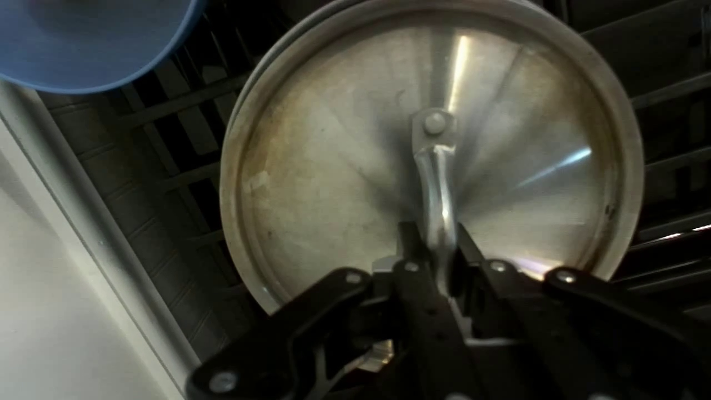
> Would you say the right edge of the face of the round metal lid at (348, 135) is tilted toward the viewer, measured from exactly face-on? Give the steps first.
Normal (right, down, forward): [-0.15, 0.23, -0.96]
Result: yes
